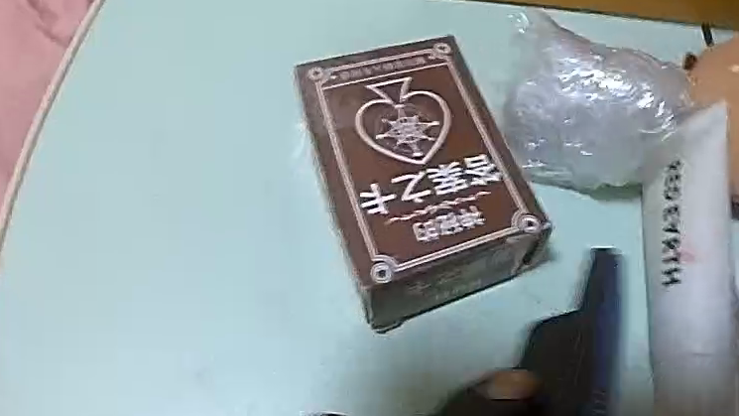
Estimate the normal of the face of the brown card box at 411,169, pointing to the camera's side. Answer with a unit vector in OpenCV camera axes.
[0.03, -0.50, -0.86]

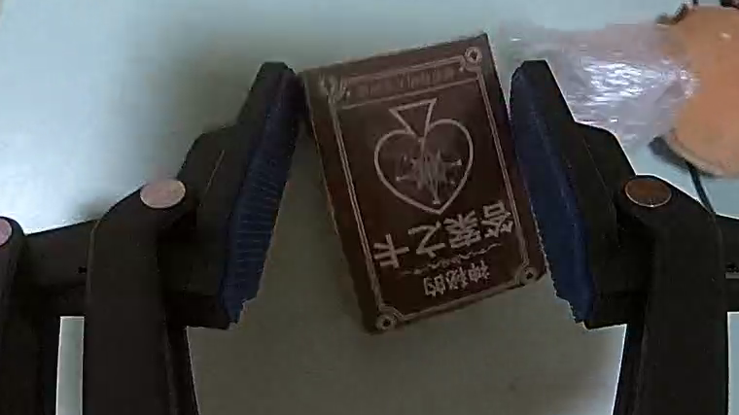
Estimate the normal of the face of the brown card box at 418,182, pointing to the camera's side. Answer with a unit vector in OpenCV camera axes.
[0.22, 0.08, -0.97]

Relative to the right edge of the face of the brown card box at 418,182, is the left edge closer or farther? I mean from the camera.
closer

